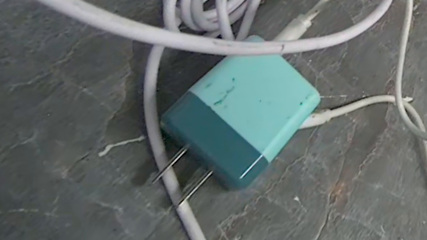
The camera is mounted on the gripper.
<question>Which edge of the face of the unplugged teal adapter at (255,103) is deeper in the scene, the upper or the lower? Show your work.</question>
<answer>Normal (right, down, forward): (0.16, -0.22, -0.96)
Result: Upper</answer>
